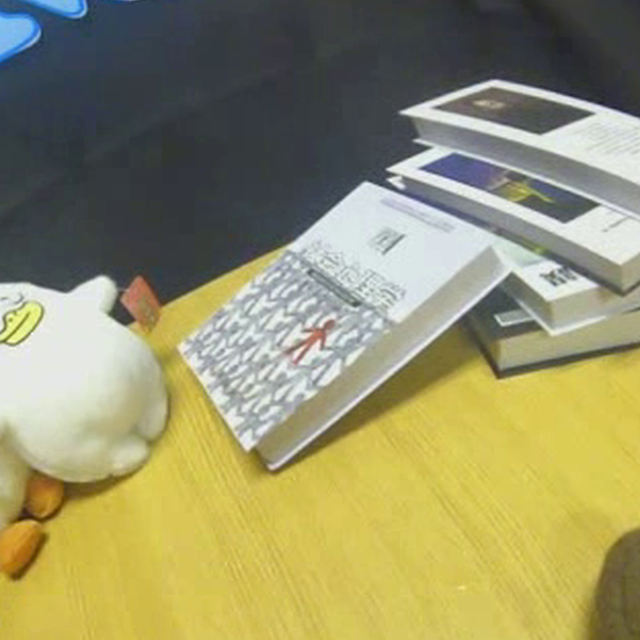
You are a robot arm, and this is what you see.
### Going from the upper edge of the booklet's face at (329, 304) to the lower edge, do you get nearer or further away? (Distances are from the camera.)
nearer

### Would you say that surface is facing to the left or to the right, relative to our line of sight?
left

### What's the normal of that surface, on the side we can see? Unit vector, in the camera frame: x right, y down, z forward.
(-0.53, -0.61, -0.59)

